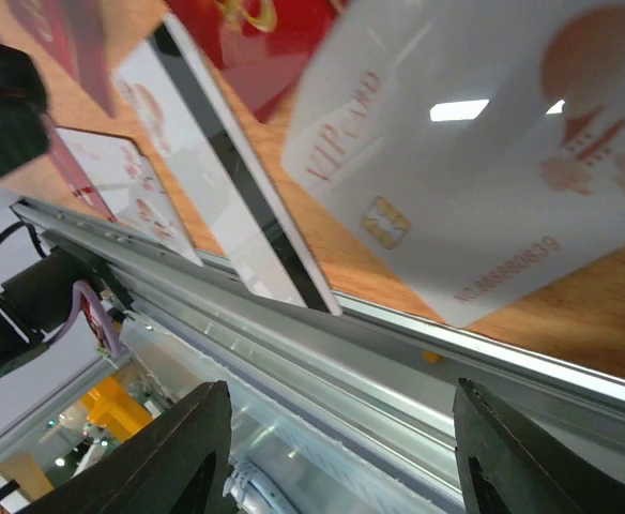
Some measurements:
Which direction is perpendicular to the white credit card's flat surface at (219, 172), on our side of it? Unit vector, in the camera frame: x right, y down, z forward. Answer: x=-0.66, y=0.60, z=-0.46
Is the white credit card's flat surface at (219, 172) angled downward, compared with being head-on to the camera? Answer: yes
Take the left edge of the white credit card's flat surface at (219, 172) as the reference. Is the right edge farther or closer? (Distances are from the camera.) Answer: closer
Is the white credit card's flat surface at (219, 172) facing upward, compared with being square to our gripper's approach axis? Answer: no
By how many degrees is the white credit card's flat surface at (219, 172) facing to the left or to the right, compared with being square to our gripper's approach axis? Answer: 41 degrees left
